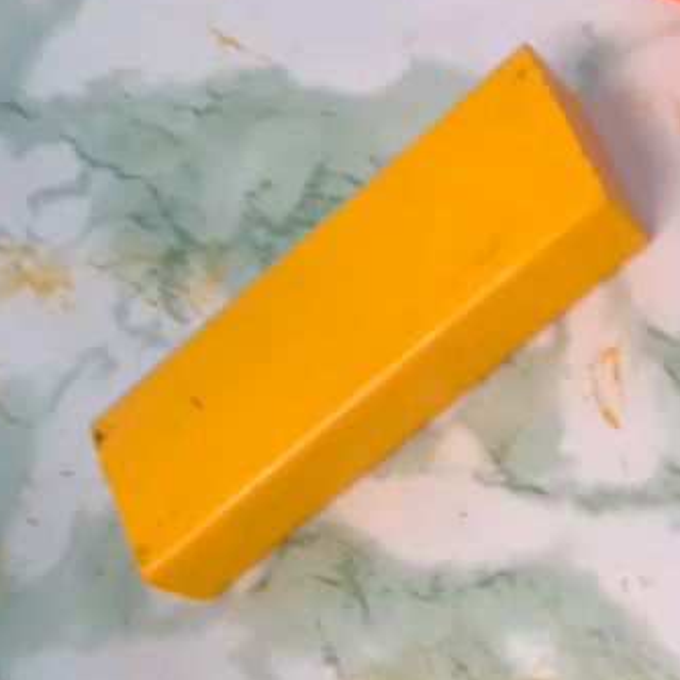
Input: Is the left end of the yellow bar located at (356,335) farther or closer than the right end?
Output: farther
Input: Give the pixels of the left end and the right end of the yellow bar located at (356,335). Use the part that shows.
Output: (118,548) and (590,129)
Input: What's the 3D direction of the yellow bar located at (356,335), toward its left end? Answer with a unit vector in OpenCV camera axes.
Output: (-0.73, 0.62, 0.29)
